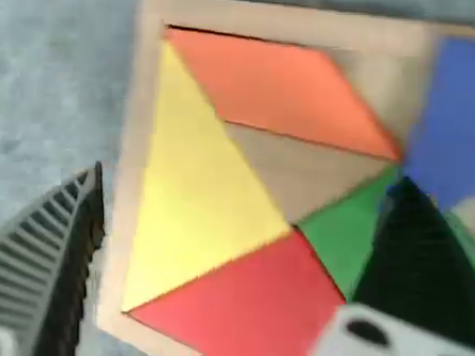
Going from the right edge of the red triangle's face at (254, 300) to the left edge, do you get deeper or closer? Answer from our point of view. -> Deeper
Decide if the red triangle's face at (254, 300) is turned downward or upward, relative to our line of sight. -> Downward
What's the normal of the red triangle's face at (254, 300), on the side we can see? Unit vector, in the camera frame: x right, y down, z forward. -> x=-0.29, y=0.20, z=-0.94
